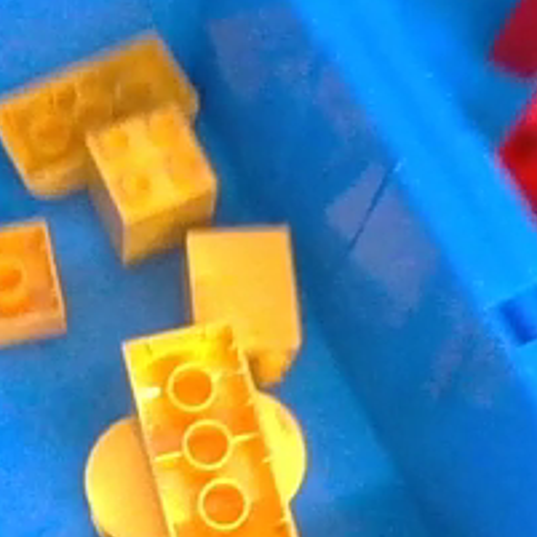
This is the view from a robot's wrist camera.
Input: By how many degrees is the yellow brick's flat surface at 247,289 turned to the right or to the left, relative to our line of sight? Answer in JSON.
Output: {"direction": "right", "degrees": 6}
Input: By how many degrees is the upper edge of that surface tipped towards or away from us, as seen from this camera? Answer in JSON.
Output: {"direction": "away", "degrees": 20}
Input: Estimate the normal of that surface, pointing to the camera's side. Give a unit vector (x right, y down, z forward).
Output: [0.11, -0.36, -0.93]
